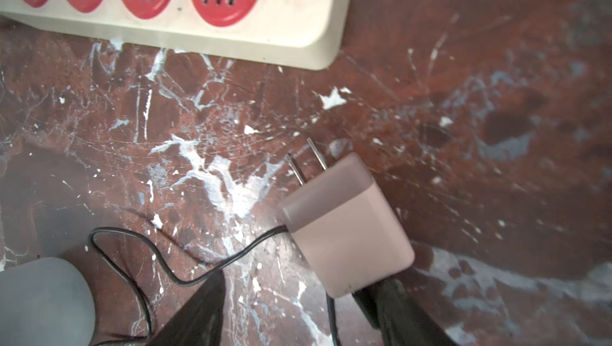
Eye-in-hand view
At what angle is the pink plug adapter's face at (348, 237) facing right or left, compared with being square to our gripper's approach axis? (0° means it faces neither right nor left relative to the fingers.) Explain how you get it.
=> Normal (right, down, forward): [-0.22, 0.19, -0.96]
Fingers: [-0.02, -0.51, 0.86]
Result: 15° left
